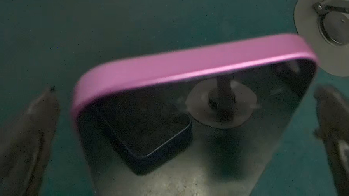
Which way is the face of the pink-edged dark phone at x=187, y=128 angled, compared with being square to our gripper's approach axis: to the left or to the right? To the right
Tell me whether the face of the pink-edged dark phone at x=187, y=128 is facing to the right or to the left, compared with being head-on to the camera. To the right
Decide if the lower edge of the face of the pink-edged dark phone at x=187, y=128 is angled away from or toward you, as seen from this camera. Away from me
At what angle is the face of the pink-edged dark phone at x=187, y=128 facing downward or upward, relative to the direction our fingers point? 7 degrees downward
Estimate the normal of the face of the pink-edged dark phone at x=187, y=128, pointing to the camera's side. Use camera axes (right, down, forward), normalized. x=0.20, y=0.85, z=-0.49
